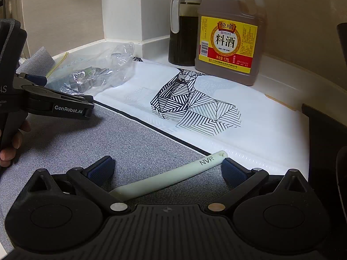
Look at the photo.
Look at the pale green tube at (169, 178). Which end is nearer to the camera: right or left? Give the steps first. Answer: Ends: left (110, 197); right (227, 154)
Axis, right to left (right, down, forward): x=-0.90, y=0.26, z=-0.34
Result: left
